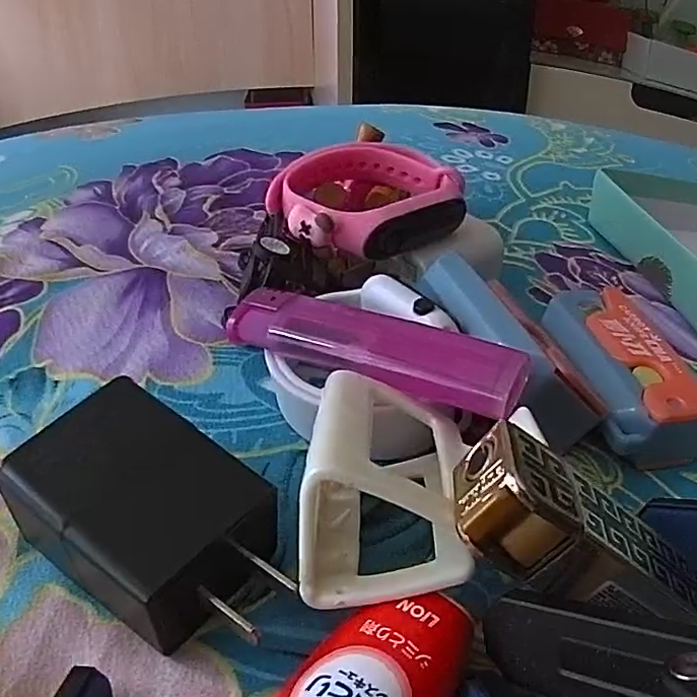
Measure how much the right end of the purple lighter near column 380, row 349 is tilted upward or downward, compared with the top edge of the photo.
17 degrees down.
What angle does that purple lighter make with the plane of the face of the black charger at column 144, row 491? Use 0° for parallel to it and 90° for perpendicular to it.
11 degrees.
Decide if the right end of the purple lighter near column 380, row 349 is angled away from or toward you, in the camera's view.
Toward.
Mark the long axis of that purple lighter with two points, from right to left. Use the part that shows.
column 527, row 397 and column 230, row 308
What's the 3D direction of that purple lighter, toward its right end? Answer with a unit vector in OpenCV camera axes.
x=0.87, y=0.26, z=-0.42
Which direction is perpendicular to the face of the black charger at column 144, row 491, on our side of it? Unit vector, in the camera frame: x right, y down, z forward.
x=0.11, y=-0.74, z=-0.66
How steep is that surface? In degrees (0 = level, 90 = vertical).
6 degrees.
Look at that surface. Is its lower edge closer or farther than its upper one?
Closer.
